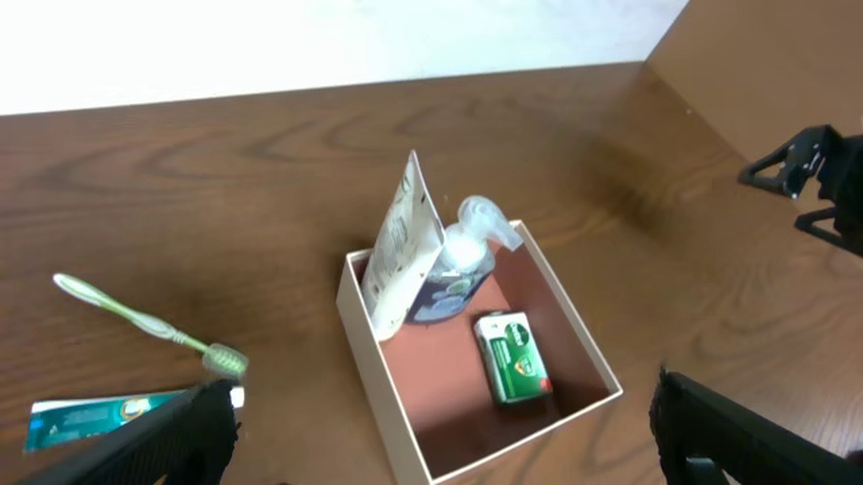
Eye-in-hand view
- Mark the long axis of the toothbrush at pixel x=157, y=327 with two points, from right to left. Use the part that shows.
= x=246, y=369 and x=52, y=277
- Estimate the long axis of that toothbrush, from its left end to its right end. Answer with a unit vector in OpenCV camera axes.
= [0.92, 0.40, -0.08]
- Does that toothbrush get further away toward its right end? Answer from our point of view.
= no
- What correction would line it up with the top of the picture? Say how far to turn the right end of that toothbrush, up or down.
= turn it 25° up
